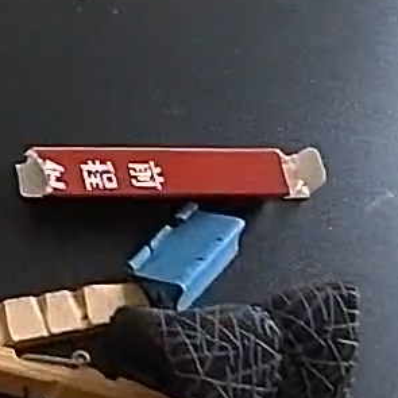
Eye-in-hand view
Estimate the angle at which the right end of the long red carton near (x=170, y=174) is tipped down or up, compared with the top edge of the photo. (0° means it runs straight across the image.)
0 degrees

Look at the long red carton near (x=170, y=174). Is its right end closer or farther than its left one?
Farther

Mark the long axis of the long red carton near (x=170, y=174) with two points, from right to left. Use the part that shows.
(x=325, y=175) and (x=14, y=173)

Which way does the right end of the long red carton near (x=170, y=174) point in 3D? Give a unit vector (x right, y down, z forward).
[0.92, 0.00, 0.39]

